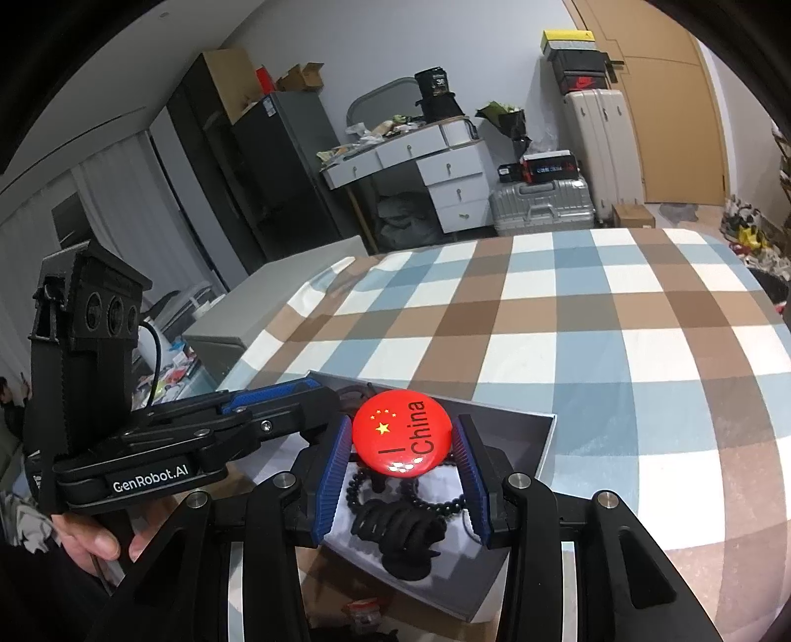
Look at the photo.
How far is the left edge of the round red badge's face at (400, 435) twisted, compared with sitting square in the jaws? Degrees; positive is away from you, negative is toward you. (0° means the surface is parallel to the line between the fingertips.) -1
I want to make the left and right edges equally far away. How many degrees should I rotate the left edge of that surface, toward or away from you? Turn it 1° away from me.
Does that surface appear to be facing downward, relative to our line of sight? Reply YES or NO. NO
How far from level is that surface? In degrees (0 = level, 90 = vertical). 24°.
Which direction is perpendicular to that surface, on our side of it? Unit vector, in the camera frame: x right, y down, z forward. (0.00, -0.74, -0.67)
